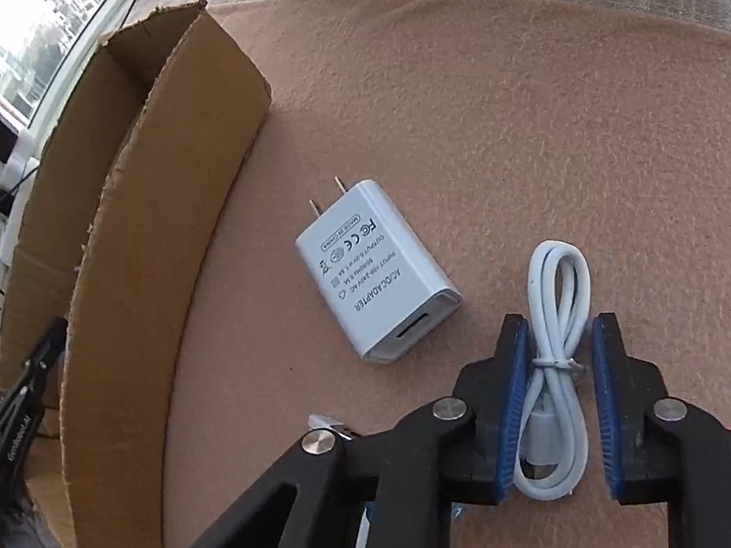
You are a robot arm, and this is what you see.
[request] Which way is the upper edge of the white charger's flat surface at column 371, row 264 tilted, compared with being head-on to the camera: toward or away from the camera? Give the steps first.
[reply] Normal (right, down, forward): x=-0.46, y=-0.24, z=-0.86
Result: Away
